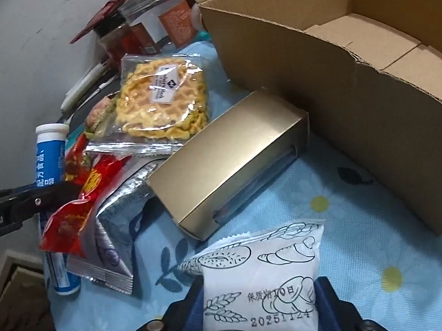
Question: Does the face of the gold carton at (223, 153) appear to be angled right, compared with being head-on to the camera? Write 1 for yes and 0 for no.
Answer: 0

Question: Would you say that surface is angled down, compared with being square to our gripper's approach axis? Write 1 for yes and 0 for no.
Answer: 0

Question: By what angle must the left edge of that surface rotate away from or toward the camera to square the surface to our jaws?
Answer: Turn it 9° toward the camera.

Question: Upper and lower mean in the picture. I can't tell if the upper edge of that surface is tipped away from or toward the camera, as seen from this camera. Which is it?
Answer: Away.

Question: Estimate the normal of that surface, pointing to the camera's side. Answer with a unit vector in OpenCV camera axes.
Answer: (-0.32, -0.51, -0.80)

